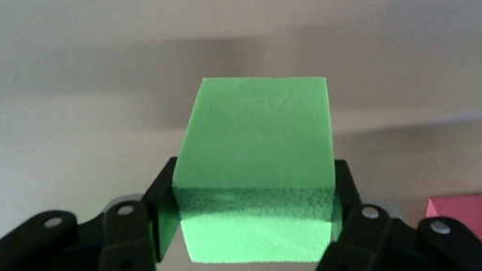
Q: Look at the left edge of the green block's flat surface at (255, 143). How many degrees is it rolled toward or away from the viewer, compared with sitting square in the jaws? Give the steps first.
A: Normal (right, down, forward): (-0.09, -0.63, -0.77)
Line between the fingertips: (0.99, -0.01, -0.11)
Result: 0 degrees.
